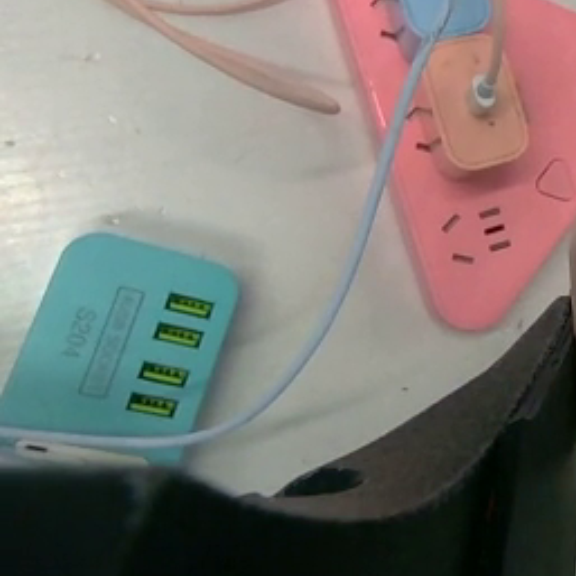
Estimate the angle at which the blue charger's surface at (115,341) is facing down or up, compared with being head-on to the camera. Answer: 0 deg
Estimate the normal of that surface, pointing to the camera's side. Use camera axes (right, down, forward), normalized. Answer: [0.13, -0.05, -0.99]
